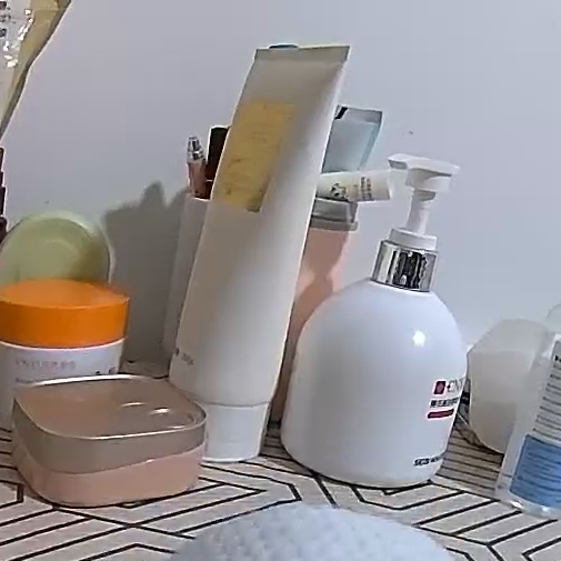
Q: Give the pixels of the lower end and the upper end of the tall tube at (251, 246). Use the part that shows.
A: (210, 462) and (305, 38)
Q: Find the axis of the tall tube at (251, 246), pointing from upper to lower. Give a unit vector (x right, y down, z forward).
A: x=-0.19, y=0.98, z=0.07
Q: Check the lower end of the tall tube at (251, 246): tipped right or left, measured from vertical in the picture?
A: Left.
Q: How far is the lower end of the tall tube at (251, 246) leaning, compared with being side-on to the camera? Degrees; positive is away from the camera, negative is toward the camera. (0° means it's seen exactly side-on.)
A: 2
